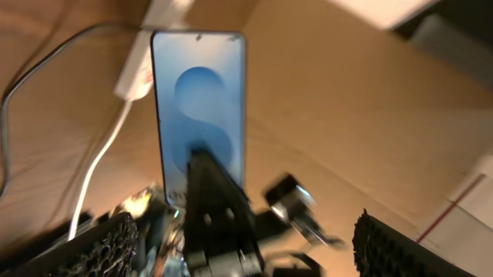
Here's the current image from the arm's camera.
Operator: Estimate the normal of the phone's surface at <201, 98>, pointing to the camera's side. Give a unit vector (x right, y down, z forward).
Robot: x=0.16, y=0.35, z=-0.92
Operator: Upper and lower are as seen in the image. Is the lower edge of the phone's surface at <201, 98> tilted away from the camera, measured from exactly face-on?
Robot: yes
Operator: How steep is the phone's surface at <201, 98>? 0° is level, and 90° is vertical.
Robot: 67°
